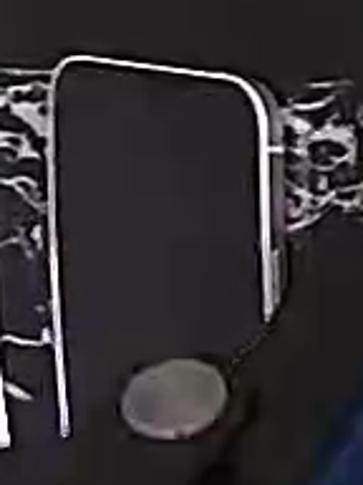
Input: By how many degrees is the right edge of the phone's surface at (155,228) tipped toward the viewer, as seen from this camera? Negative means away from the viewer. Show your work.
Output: Normal (right, down, forward): x=-0.65, y=0.09, z=-0.76
Result: 42
